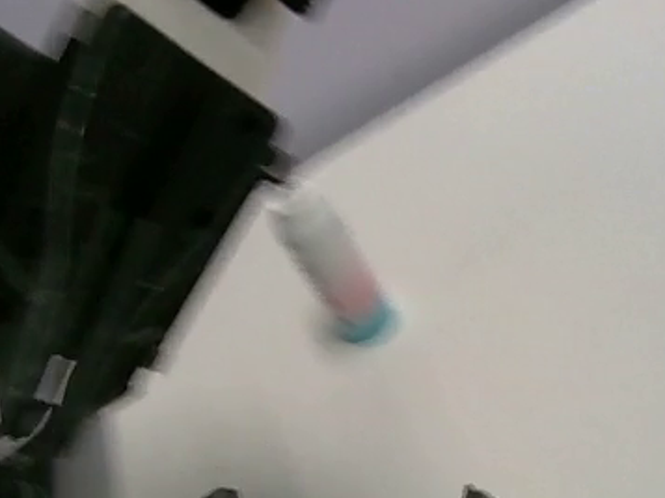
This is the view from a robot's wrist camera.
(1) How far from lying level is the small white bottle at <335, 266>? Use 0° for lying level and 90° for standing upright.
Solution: 86 degrees
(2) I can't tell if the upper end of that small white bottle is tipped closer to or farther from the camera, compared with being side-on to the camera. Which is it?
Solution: closer
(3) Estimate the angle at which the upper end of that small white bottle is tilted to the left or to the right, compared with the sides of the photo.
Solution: left by 31 degrees
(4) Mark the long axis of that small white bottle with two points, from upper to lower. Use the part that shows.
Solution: <289, 191> and <379, 339>
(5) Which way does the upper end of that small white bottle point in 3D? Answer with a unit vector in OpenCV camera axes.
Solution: (-0.44, -0.73, -0.53)
